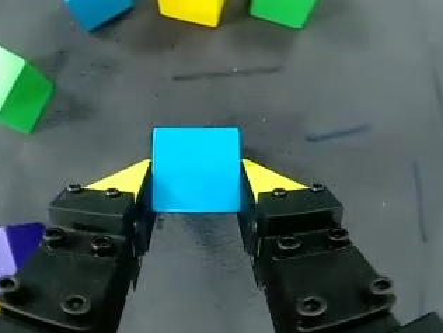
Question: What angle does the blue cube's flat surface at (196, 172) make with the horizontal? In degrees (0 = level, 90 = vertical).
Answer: 1°.

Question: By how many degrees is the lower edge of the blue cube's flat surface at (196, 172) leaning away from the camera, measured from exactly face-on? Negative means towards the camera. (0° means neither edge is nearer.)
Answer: -1

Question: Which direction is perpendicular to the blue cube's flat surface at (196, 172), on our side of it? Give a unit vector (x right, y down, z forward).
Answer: x=0.06, y=-0.04, z=-1.00

